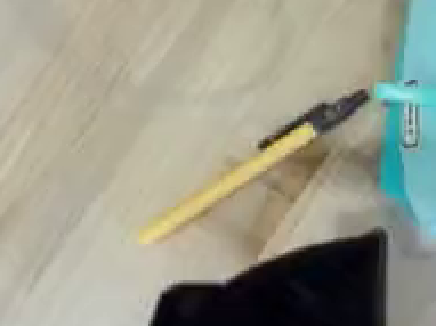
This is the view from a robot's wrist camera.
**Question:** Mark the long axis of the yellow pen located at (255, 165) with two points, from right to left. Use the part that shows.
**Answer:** (364, 89) and (141, 243)

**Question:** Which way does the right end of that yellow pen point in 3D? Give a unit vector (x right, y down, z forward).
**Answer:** (0.80, -0.57, -0.19)

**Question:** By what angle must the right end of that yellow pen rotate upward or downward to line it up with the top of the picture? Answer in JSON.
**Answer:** {"turn": "down", "degrees": 35}

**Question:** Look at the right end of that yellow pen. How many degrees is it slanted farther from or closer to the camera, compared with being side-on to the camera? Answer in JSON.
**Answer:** {"direction": "closer", "degrees": 9}

